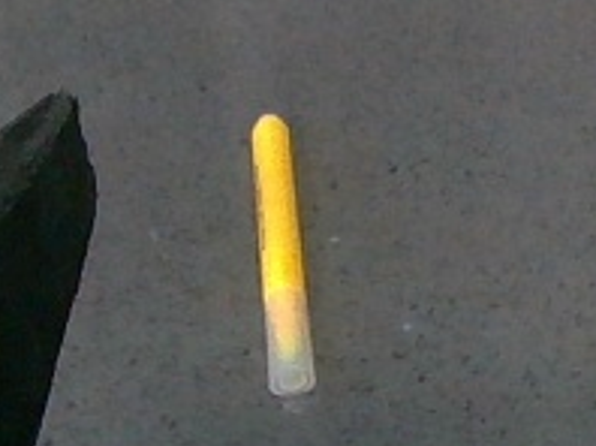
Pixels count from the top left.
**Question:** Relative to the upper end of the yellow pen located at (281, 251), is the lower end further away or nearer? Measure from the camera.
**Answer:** Nearer.

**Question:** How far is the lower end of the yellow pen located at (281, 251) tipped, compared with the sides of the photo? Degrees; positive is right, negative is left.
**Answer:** 5

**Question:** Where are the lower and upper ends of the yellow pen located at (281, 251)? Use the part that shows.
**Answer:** (293, 395) and (269, 115)

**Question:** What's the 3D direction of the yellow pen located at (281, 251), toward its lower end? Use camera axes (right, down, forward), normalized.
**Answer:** [0.09, 0.74, -0.67]

